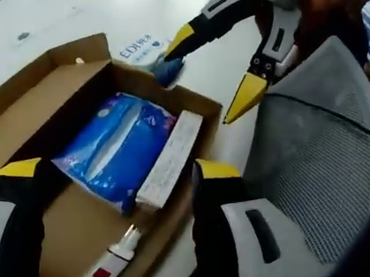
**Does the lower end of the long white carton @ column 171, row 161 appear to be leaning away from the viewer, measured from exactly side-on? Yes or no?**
No

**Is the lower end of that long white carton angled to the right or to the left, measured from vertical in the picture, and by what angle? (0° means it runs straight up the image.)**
Left by 27°

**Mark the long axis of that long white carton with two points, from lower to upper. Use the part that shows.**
column 145, row 207 and column 193, row 113

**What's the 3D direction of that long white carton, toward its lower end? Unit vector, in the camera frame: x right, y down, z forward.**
[-0.34, 0.78, -0.52]

